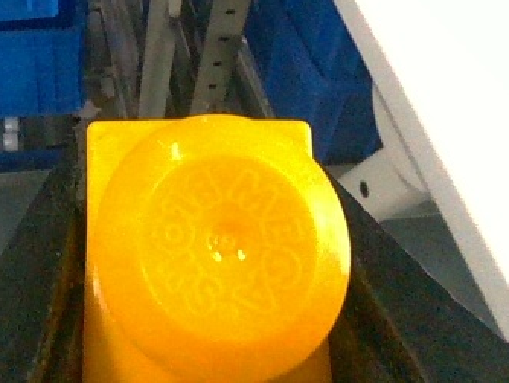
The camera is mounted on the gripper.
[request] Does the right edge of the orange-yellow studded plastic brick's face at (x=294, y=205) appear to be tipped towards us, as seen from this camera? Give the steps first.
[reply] Normal (right, down, forward): x=0.16, y=-0.07, z=-0.99
Result: No.
